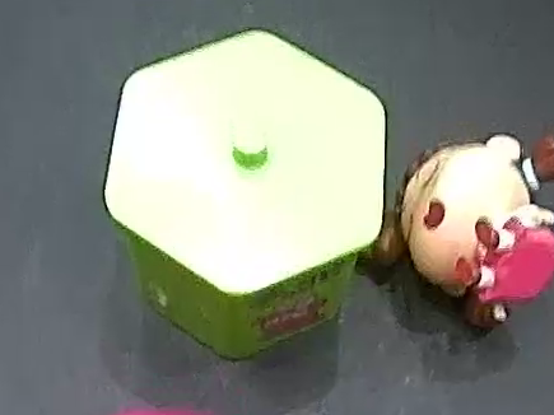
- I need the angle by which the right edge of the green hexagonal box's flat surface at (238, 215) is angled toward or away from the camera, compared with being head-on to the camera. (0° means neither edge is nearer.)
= 1 degree away
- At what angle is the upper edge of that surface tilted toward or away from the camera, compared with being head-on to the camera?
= 25 degrees away
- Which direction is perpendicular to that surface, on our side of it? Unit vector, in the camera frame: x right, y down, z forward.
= x=0.06, y=-0.43, z=-0.90
